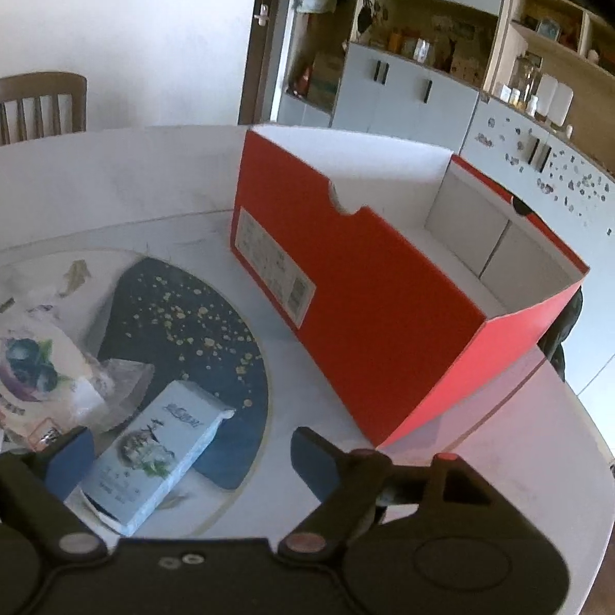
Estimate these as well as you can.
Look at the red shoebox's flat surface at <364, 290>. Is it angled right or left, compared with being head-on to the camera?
left

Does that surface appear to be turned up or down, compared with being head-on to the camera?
down

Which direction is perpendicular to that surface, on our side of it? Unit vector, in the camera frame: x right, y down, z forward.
(-0.79, 0.18, -0.59)

